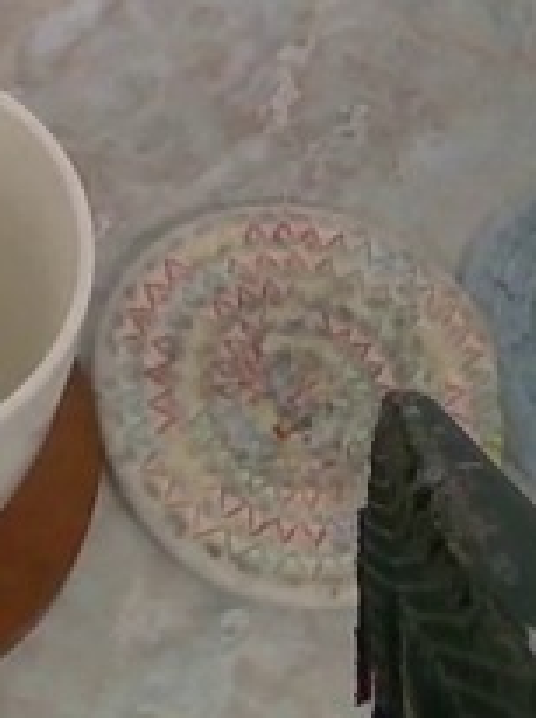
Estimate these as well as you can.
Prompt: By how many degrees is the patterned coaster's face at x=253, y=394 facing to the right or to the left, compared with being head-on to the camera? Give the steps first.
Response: Normal (right, down, forward): [0.21, -0.44, -0.87]
Result: To the right by 13 degrees.

